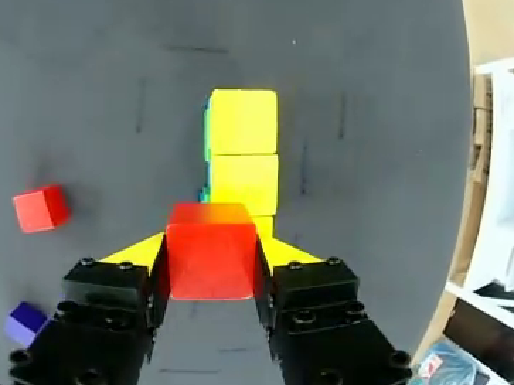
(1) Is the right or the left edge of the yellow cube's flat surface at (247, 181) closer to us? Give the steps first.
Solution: Normal (right, down, forward): [0.17, 0.21, -0.96]
Result: left
